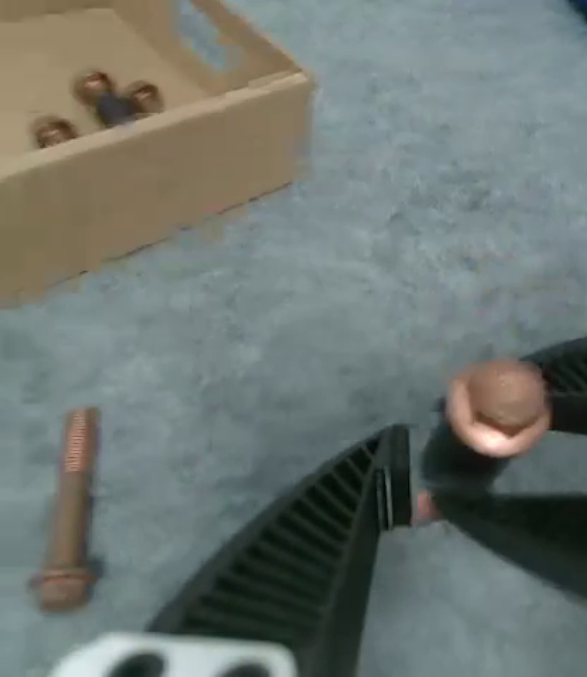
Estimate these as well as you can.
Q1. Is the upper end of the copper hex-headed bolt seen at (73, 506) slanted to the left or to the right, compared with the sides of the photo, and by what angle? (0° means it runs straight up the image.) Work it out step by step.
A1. Ends: upper (84, 408); lower (62, 610)
Result: right by 6 degrees

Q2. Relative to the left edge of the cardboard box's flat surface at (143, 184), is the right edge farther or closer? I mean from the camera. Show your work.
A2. Normal (right, down, forward): x=0.63, y=0.67, z=-0.38
Result: farther

